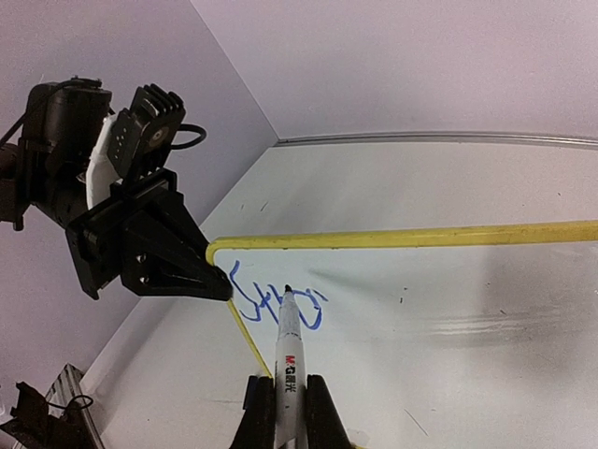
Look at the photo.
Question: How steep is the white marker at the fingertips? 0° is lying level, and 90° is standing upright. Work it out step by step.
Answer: Ends: upper <290, 285>; lower <290, 448>
Axis, lower to upper (right, down, forward): (-0.02, -0.39, 0.92)
Up: (-0.45, -0.67, -0.60)
Result: 16°.

